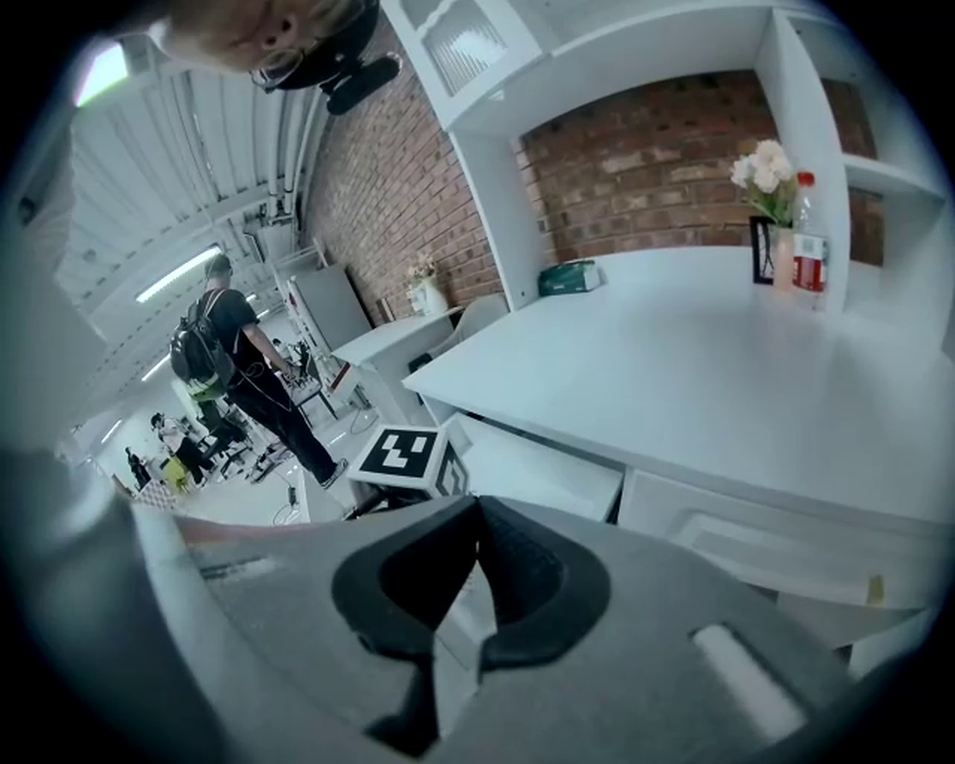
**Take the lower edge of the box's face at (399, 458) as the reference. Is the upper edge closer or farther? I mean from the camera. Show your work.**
Normal (right, down, forward): (-0.01, -0.85, -0.52)
Result: Farther

